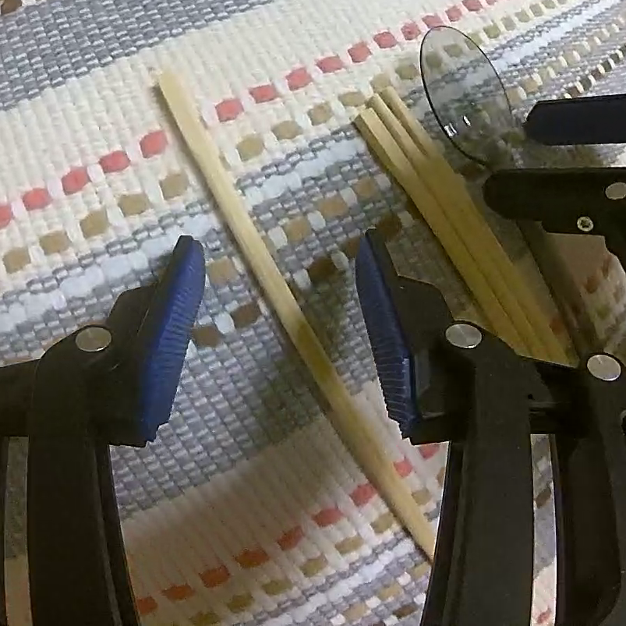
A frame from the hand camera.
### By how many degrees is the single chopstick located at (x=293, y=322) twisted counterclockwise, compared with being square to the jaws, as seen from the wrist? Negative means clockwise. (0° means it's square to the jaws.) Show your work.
Ends: upper (x=164, y=69); lower (x=438, y=558)
Axis, lower to upper (right, down, forward): [-0.47, -0.87, -0.14]
Fingers: [-0.07, -0.61, 0.79]
Result: 32

